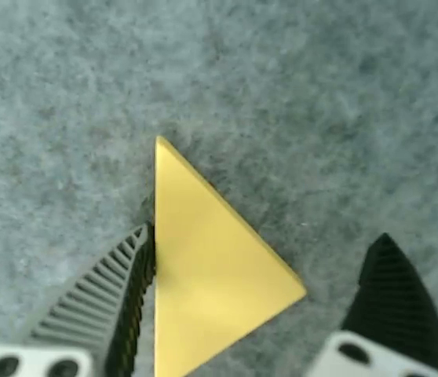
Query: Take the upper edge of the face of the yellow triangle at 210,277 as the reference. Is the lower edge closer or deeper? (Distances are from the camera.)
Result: Deeper.
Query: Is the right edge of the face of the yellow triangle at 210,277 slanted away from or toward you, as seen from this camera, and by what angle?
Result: 1° away from me.
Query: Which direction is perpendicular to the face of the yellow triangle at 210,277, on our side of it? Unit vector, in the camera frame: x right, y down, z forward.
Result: (0.04, 0.35, -0.94)
